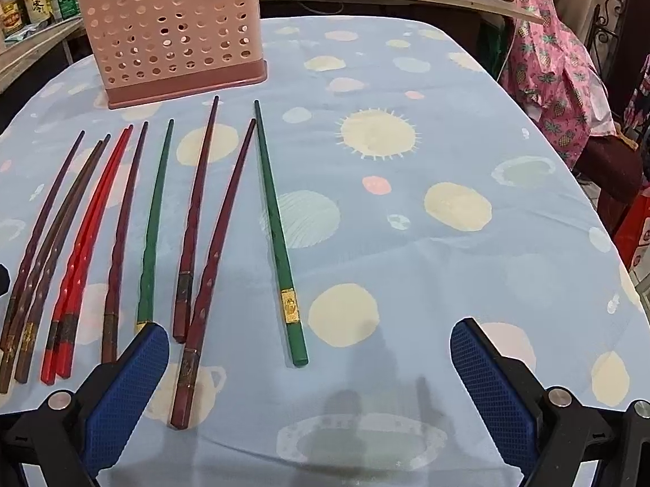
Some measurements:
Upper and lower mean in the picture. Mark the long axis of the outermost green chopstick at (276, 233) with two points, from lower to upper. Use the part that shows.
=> (301, 366) and (256, 100)
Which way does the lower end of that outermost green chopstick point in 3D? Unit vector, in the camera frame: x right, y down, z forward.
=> x=0.22, y=0.76, z=-0.61
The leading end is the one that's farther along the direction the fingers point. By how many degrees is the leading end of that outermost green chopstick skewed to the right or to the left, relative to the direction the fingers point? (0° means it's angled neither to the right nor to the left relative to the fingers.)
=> 13° left
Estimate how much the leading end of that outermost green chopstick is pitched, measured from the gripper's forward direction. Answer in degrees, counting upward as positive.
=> 34
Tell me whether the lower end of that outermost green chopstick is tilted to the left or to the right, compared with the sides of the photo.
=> right
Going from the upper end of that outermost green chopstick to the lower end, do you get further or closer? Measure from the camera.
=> closer
